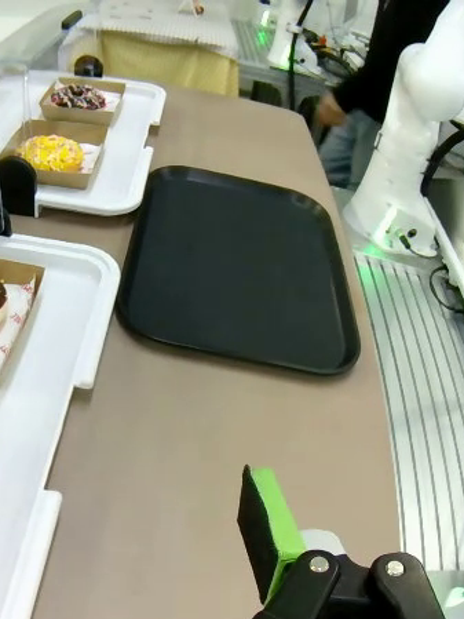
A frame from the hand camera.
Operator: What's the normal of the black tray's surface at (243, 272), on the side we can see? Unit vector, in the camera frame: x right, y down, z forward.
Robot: [0.27, -0.70, -0.67]
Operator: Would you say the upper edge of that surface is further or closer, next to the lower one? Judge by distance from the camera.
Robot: further
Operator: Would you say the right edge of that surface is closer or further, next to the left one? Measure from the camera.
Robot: further
